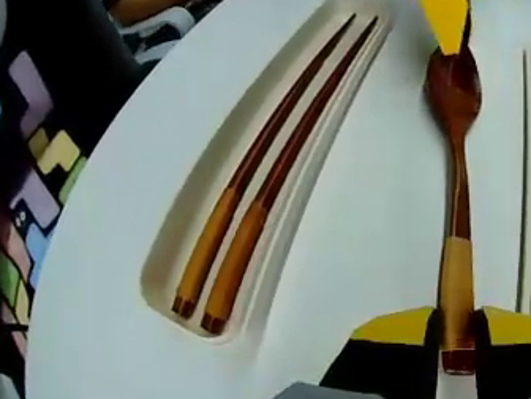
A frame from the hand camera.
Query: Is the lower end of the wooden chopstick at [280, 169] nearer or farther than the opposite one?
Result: Nearer.
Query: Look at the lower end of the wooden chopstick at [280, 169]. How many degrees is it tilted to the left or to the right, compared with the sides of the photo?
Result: 28° left.
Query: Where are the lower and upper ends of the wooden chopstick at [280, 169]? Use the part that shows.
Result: [210, 332] and [378, 19]
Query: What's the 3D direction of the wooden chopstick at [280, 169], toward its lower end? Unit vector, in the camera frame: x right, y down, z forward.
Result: [-0.44, 0.81, -0.39]
